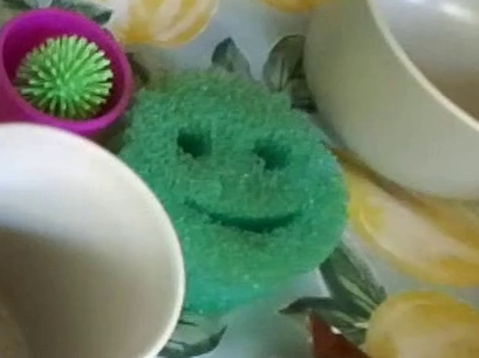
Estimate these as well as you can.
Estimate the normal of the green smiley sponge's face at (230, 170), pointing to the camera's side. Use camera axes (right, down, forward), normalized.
(0.57, -0.49, -0.65)
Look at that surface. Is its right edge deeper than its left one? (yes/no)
yes
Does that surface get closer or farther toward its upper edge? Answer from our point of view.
farther
